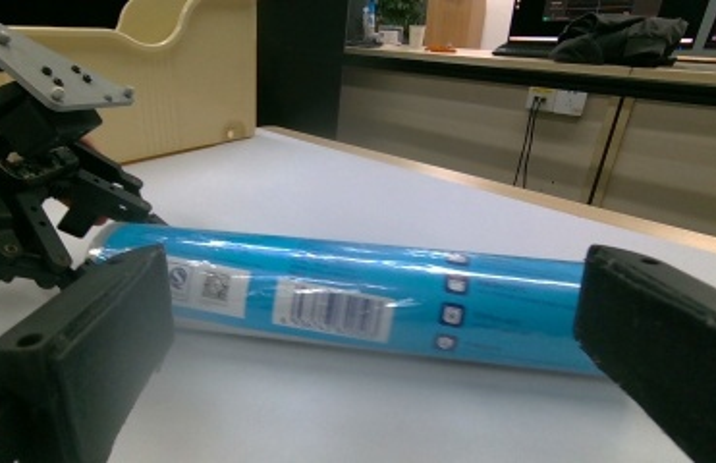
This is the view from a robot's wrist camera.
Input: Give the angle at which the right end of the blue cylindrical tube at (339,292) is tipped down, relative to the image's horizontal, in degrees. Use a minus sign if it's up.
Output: 9
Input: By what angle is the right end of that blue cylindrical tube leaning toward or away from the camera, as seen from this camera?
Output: Toward by 7 degrees
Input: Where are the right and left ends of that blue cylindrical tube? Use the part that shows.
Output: (599,335) and (91,251)
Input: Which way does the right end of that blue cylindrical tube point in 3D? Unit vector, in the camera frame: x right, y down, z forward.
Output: [0.99, 0.14, -0.07]
